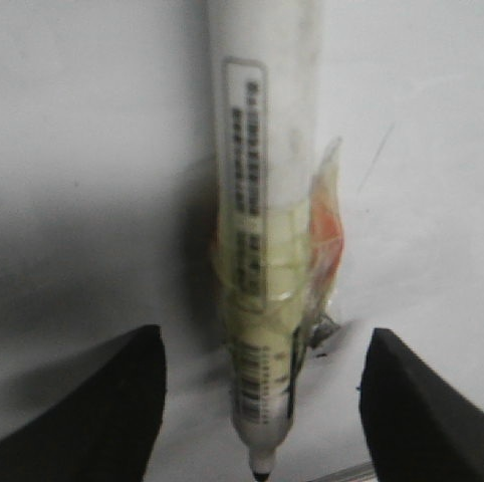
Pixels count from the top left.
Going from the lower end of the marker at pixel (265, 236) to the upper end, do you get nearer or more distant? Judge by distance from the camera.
nearer
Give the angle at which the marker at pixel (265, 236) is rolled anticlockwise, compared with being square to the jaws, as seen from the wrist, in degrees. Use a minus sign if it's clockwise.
3
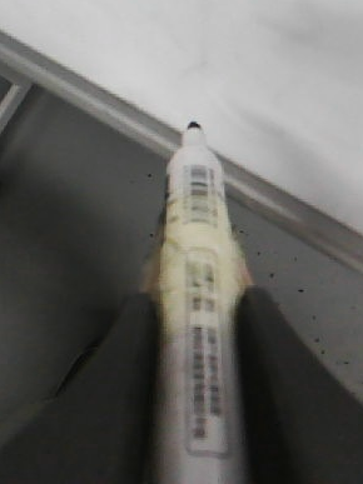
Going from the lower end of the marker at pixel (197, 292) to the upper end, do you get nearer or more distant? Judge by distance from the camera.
more distant
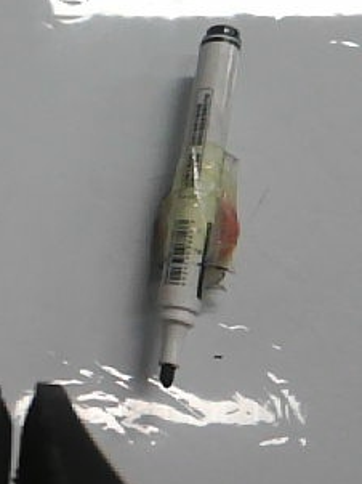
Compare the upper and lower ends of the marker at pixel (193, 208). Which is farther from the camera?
the upper end
